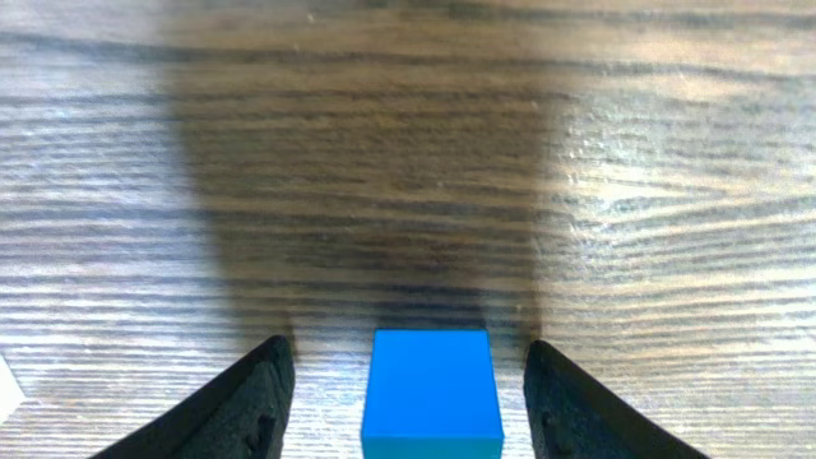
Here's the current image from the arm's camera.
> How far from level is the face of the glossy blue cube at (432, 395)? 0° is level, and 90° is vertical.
88°
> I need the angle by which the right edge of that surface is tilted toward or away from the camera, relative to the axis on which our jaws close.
Toward the camera by 2°
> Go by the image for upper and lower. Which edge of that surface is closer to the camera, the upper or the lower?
The lower edge
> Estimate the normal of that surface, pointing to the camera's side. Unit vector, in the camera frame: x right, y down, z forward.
(-0.01, -0.85, -0.53)
